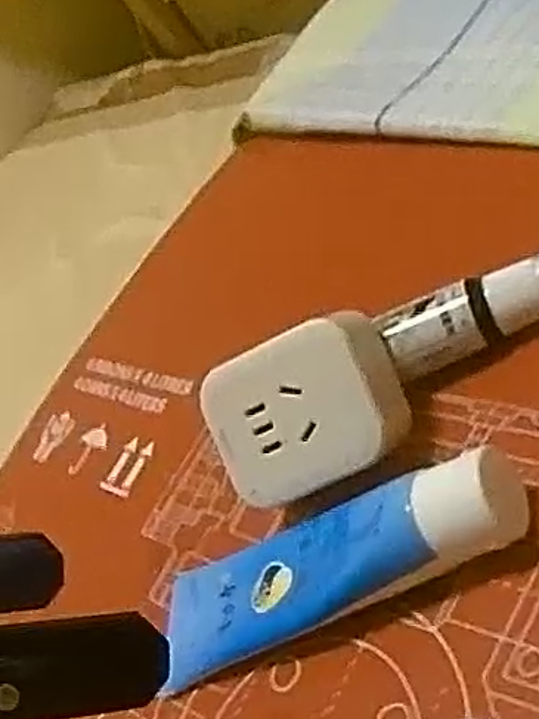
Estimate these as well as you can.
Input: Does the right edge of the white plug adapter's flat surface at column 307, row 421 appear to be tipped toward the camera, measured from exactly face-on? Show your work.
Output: Normal (right, down, forward): [-0.45, 0.10, -0.89]
Result: Yes
